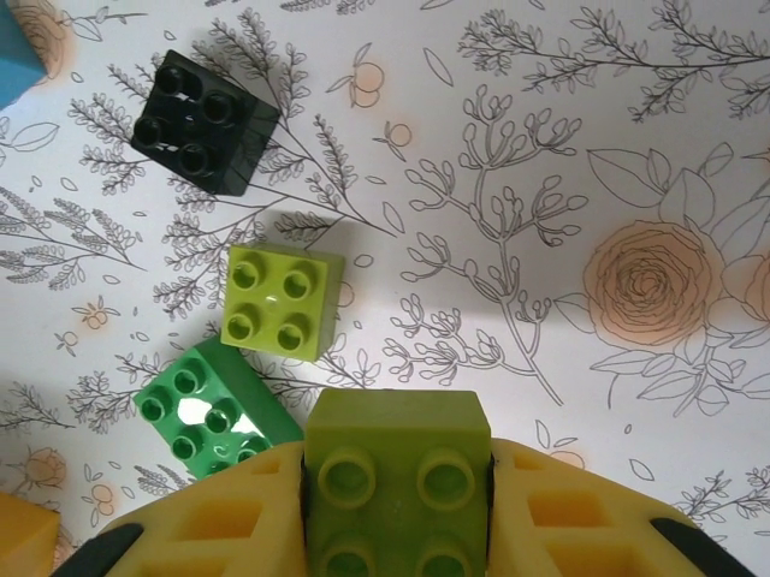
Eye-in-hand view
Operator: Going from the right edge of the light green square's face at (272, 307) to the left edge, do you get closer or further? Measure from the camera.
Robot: Further.
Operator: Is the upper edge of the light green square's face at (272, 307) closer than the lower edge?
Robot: Yes.
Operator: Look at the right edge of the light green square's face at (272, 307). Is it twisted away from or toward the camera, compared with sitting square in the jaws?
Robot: Toward.
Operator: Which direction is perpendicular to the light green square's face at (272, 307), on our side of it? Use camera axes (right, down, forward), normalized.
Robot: x=-0.15, y=0.15, z=-0.98
